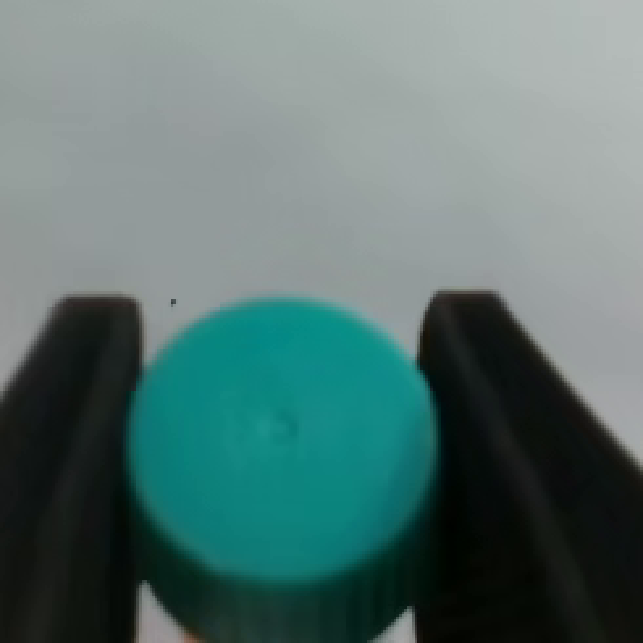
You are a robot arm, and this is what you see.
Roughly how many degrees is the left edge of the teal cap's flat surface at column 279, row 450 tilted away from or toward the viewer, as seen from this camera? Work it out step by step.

Normal (right, down, forward): x=0.02, y=-0.60, z=-0.80
Result: 0 degrees

